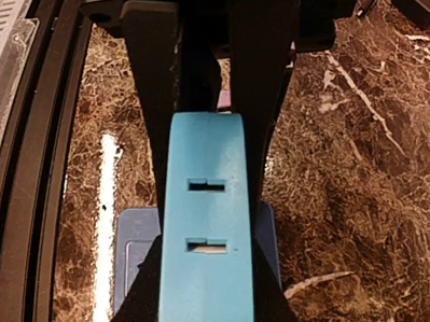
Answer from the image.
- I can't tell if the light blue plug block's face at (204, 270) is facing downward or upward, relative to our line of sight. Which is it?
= Up.
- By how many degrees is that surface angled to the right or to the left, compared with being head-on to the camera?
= 0 degrees.
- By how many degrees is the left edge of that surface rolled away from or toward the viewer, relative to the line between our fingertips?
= Toward by 1 degree.
